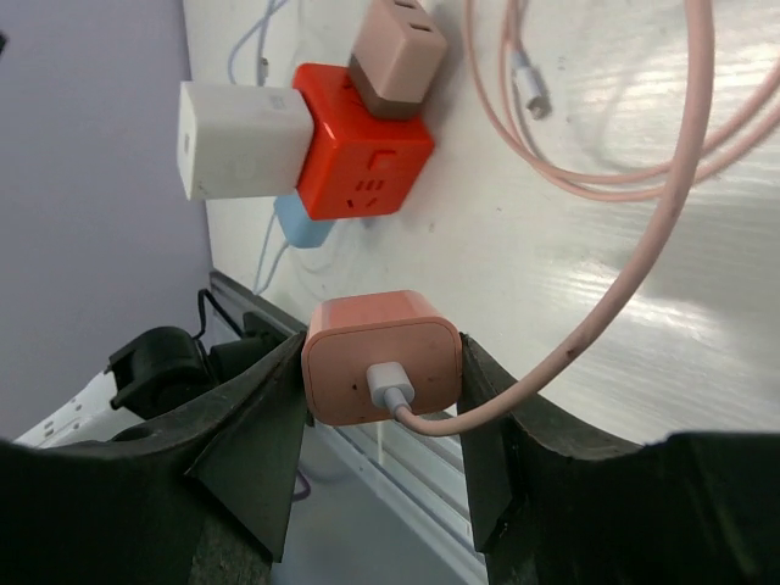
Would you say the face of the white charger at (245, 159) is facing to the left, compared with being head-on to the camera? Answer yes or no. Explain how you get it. Normal (right, down, forward): (0.39, 0.82, -0.41)
Result: no
